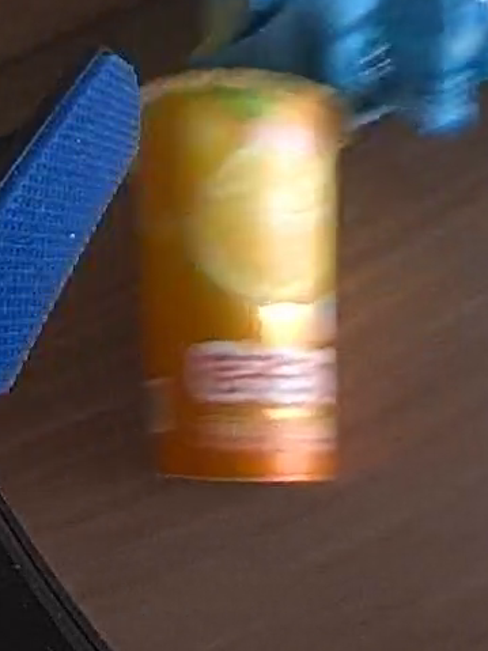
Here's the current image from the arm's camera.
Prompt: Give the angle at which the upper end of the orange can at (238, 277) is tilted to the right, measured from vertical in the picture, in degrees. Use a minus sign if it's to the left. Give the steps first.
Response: Ends: upper (236, 67); lower (252, 483)
Result: -2

